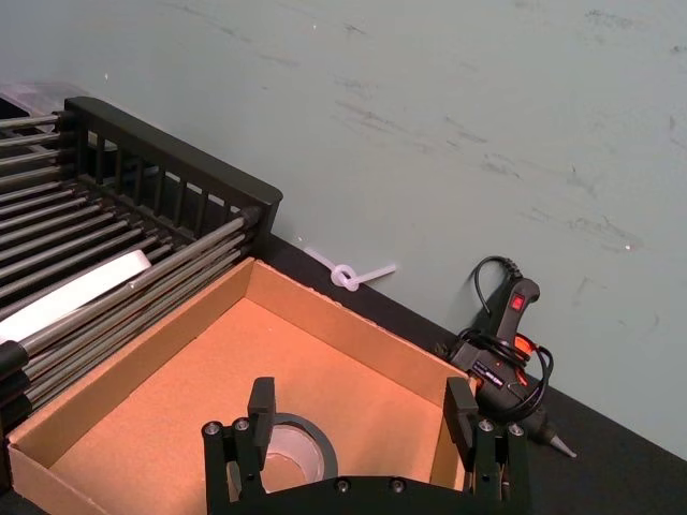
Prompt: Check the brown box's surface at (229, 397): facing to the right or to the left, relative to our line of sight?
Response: right

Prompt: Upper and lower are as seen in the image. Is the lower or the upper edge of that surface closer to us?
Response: lower

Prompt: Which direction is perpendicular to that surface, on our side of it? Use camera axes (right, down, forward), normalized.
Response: [0.32, -0.80, -0.50]

